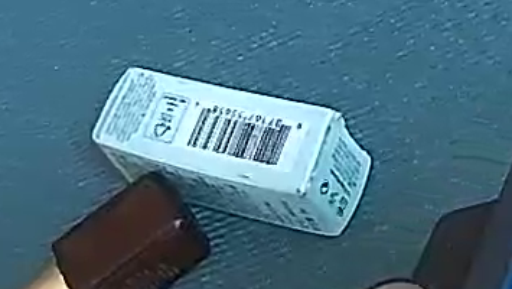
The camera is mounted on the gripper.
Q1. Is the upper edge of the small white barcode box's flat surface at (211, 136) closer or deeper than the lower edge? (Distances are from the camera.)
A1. Deeper.

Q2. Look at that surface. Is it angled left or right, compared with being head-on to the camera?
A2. Left.

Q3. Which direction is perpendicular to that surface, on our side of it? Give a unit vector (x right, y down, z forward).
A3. x=-0.36, y=-0.52, z=-0.77

